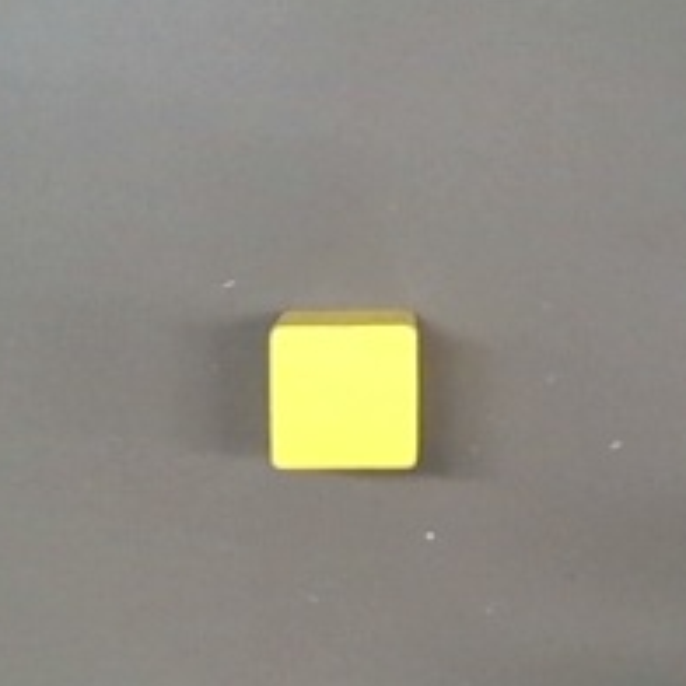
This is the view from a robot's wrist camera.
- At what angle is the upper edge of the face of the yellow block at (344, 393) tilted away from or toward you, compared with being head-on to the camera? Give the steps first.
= Normal (right, down, forward): x=-0.04, y=0.10, z=-0.99
Result: Toward me by 8°
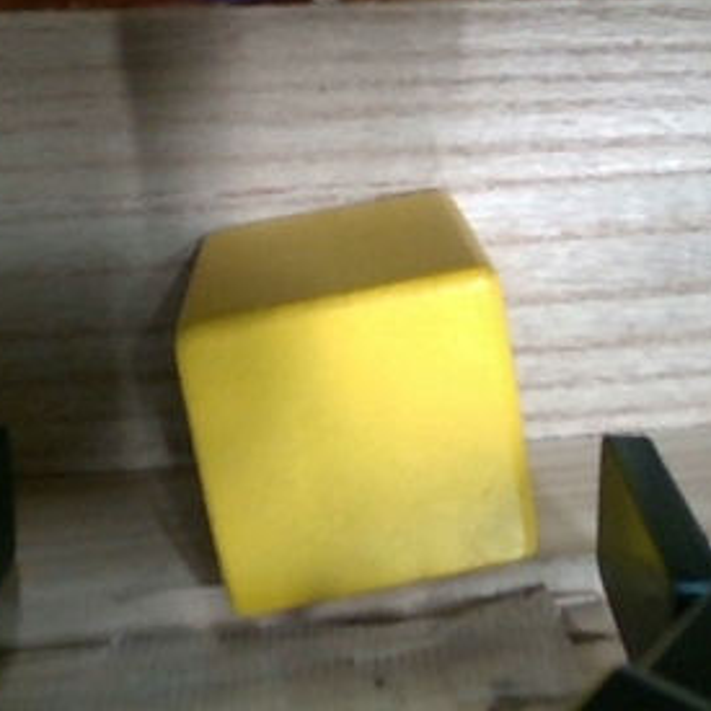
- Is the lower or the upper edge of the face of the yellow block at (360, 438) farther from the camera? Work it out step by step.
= Normal (right, down, forward): x=0.09, y=0.37, z=-0.93
Result: The lower edge
